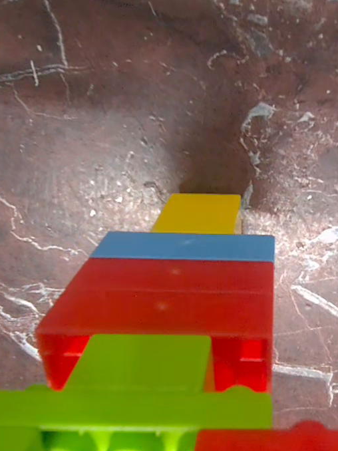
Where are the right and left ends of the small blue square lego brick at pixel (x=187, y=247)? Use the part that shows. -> (x=275, y=248) and (x=92, y=245)
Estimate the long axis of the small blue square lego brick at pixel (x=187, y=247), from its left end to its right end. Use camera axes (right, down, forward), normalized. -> (0.98, 0.01, -0.19)
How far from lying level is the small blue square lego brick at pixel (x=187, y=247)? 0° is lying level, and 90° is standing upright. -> 3 degrees
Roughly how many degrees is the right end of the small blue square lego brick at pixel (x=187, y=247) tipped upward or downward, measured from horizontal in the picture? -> 1 degree downward
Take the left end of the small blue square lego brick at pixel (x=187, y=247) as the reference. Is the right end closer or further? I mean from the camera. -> Closer
